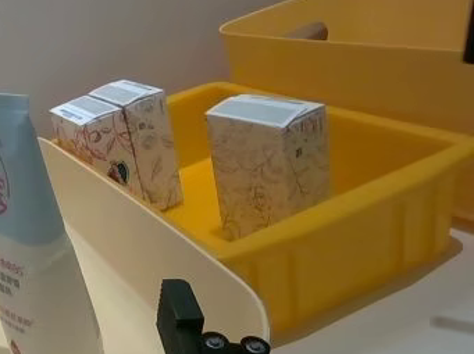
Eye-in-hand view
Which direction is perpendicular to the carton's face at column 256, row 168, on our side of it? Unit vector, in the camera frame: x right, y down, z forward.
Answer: (-0.66, 0.43, -0.62)
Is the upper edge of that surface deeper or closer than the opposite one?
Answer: closer
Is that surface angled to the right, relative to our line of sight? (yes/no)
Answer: no
